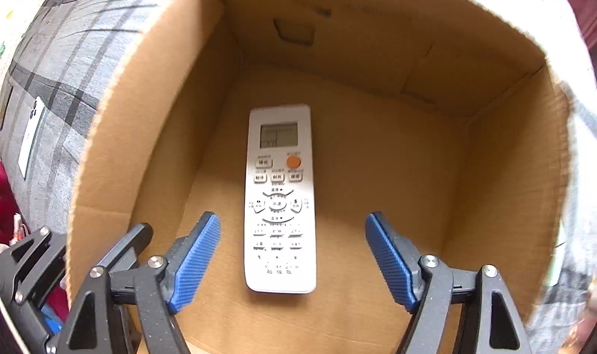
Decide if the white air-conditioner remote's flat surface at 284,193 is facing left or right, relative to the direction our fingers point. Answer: left
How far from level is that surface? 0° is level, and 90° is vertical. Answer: 6°
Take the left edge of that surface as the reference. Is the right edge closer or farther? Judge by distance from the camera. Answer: closer
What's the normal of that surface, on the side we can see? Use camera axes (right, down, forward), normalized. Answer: (-0.10, -0.20, -0.97)
